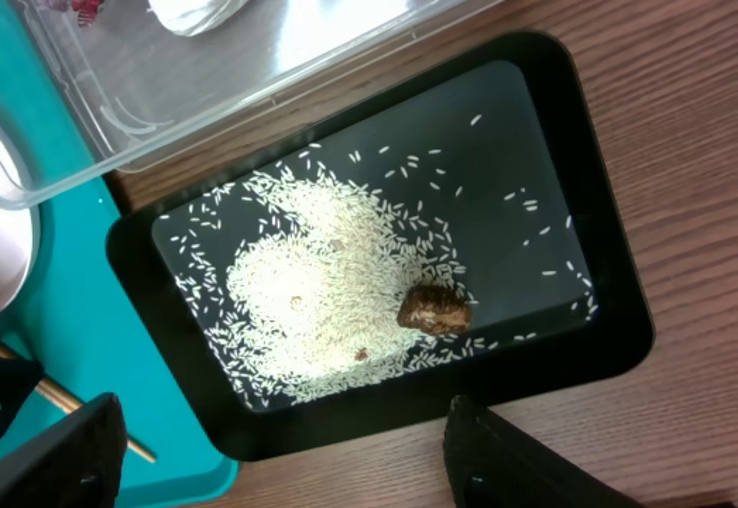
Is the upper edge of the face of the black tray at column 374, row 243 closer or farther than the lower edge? Closer.
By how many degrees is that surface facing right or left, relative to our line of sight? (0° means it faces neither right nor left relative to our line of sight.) Left by 2°.
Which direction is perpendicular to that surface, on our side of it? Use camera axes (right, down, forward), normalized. x=-0.04, y=0.31, z=-0.95
